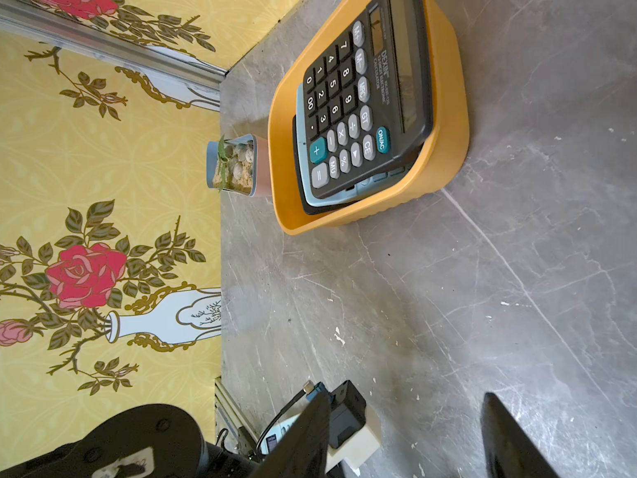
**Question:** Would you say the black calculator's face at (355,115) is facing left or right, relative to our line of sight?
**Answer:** Left.

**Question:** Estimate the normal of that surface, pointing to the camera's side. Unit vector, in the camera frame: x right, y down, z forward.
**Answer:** [-0.82, -0.04, -0.57]

